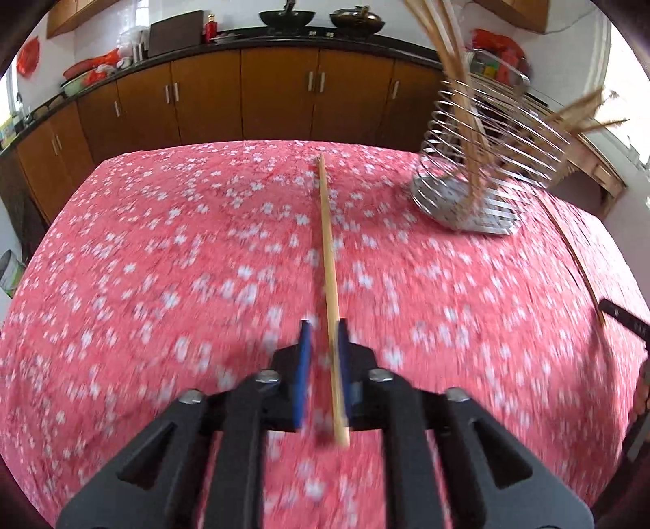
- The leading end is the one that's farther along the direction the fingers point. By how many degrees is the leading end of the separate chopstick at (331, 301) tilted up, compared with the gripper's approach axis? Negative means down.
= 37
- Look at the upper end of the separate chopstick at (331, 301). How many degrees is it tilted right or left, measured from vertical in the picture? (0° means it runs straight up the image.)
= 4° left
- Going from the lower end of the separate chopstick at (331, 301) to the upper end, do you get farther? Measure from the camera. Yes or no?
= yes
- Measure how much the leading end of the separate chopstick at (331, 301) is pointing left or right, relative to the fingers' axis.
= 3° left
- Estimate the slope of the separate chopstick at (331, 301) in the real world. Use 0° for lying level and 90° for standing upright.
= 0°
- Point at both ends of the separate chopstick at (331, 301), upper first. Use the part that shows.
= (321, 154) and (339, 447)
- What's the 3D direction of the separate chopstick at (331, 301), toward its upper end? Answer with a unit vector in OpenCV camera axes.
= [-0.04, -0.79, 0.61]
